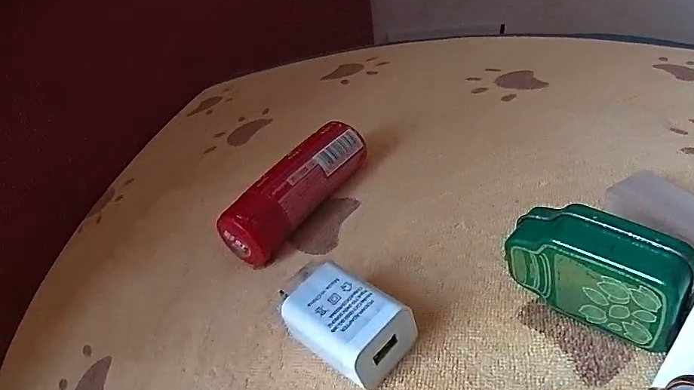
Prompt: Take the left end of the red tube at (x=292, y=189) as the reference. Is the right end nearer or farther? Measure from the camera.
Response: farther

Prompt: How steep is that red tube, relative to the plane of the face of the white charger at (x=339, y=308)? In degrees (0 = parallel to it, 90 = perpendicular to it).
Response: 1°

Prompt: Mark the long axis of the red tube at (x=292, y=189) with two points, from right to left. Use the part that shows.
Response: (x=359, y=131) and (x=230, y=252)

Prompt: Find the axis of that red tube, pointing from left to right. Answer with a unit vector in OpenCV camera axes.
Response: [0.59, -0.56, 0.58]

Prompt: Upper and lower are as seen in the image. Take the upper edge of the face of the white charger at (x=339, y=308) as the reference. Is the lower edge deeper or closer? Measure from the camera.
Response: closer

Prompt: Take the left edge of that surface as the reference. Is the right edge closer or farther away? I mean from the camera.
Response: closer

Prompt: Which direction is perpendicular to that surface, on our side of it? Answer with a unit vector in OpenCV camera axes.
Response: [-0.25, -0.80, -0.55]

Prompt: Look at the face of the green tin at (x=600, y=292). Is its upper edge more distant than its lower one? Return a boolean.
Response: false

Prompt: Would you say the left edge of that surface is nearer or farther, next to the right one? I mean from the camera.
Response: farther

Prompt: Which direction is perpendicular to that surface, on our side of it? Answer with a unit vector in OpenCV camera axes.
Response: [-0.70, 0.59, -0.39]

